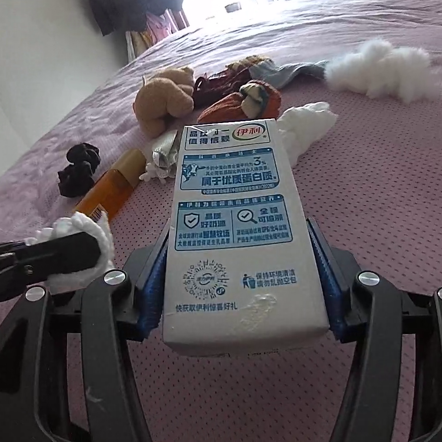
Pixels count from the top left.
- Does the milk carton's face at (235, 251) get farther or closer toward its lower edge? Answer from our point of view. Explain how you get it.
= Normal (right, down, forward): [-0.10, -0.59, -0.80]
Result: Closer
